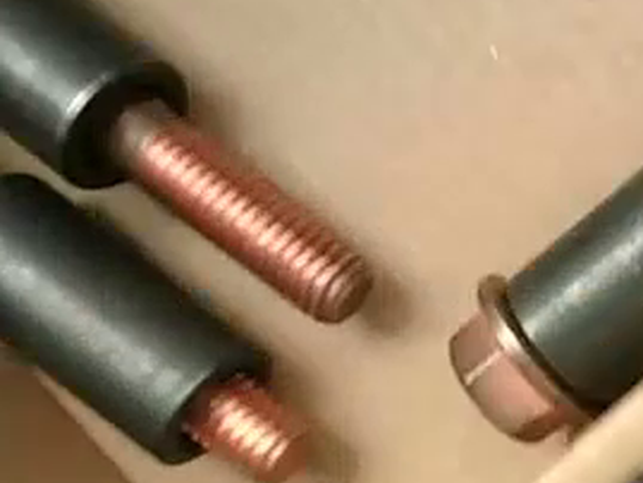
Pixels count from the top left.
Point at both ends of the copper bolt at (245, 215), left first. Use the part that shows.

(119, 117) and (359, 304)

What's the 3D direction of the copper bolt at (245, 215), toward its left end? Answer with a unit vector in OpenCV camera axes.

x=-0.74, y=-0.59, z=0.32

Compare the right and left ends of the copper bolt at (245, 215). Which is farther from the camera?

Left.

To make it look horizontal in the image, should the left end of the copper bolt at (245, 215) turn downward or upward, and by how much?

Turn it 38° down.

